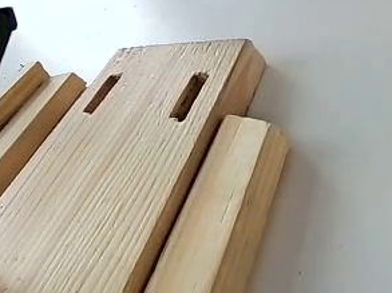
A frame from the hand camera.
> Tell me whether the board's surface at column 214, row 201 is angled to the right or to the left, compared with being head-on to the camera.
To the left
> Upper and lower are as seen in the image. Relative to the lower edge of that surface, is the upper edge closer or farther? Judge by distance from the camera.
Farther
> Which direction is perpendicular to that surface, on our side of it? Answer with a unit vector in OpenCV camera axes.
x=-0.47, y=-0.57, z=-0.68
